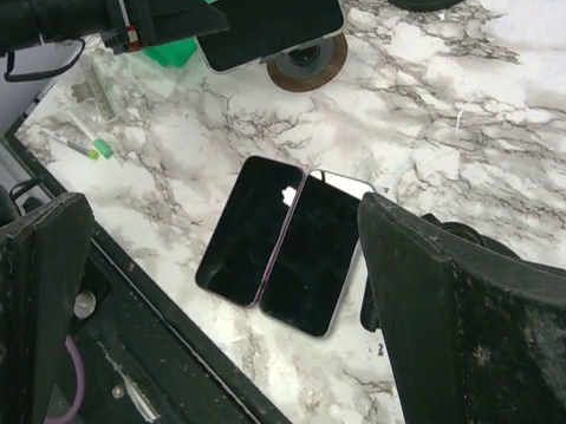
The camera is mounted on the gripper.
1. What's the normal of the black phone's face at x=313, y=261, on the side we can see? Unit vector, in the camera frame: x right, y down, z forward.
x=-0.35, y=-0.27, z=-0.90
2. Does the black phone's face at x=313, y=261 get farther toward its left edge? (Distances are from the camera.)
yes
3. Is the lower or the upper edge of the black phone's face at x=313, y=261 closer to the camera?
lower
